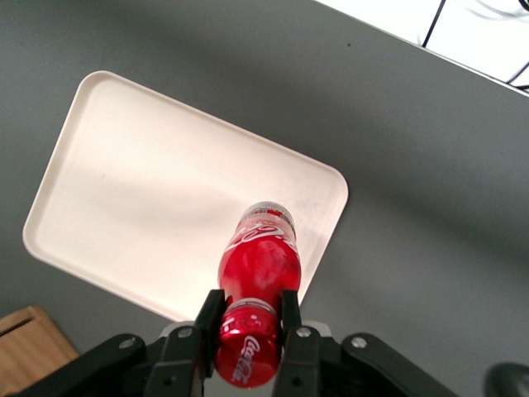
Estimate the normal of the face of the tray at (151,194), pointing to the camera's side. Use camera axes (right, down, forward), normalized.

x=-0.04, y=0.03, z=-1.00

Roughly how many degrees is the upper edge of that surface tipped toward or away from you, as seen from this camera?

1 degree toward me.

